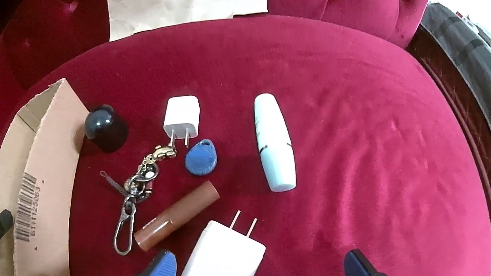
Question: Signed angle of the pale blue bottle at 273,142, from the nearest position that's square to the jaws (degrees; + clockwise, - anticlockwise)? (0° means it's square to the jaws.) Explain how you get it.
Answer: Ends: upper 262,93; lower 284,191
Axis, lower to upper (right, down, forward): (-0.13, -0.85, 0.51)
Fingers: (0.08, 0.01, 1.00)
Result: -11

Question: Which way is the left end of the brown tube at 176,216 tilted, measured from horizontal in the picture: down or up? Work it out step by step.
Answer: Ends: left 137,245; right 215,188
Result: Down

